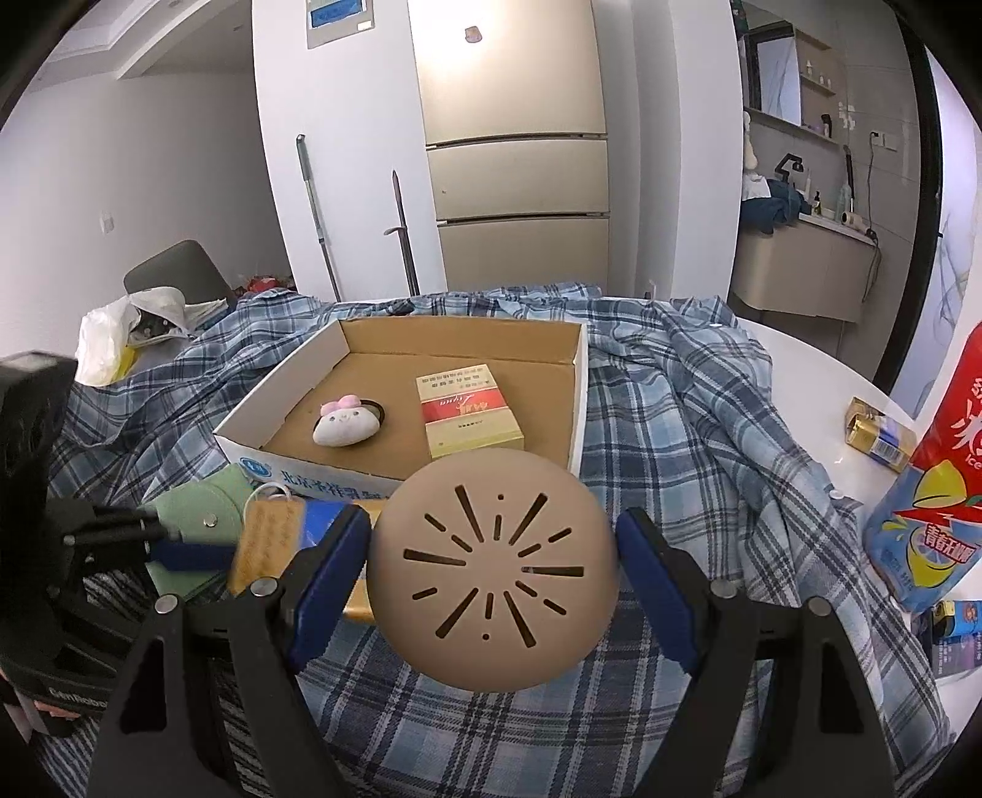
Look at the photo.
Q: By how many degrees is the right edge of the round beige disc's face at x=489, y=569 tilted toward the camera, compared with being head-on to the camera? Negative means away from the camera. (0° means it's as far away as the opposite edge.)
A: 0
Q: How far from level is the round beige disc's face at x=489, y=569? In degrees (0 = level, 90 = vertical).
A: 21 degrees
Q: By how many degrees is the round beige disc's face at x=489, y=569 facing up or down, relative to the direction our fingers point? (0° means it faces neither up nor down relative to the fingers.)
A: 45 degrees up
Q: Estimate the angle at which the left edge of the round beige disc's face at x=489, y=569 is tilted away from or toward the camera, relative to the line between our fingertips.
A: 0 degrees
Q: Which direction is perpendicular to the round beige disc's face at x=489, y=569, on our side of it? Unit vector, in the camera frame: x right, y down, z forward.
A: x=0.00, y=-0.53, z=-0.85
